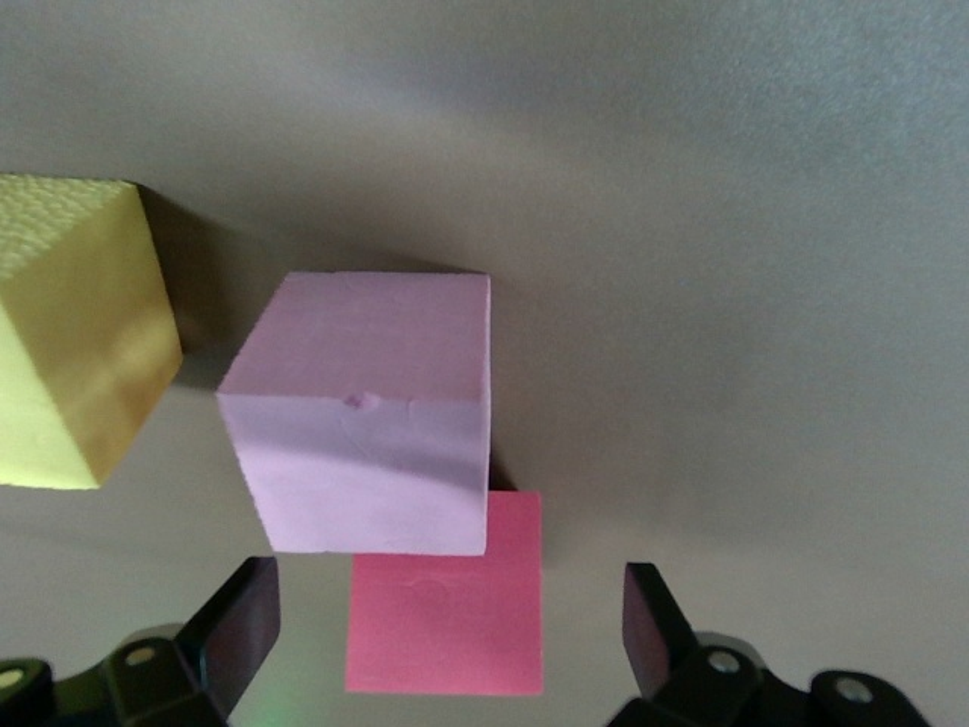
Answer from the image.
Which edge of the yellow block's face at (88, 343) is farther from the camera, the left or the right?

the right edge

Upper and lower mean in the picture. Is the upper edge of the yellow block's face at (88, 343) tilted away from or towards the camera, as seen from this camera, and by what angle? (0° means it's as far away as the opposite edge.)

5 degrees towards the camera

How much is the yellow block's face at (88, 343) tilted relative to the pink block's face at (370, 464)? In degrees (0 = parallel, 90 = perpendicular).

90 degrees

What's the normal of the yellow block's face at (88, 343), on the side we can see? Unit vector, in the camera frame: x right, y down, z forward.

[1.00, 0.06, 0.03]

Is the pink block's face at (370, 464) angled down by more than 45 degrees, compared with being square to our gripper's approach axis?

no

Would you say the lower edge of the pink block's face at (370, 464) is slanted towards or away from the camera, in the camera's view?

away from the camera

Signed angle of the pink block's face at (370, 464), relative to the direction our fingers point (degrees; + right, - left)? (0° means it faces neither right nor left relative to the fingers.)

-2

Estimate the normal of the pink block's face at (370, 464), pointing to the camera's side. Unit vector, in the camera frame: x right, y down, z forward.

[-0.02, 0.59, -0.80]

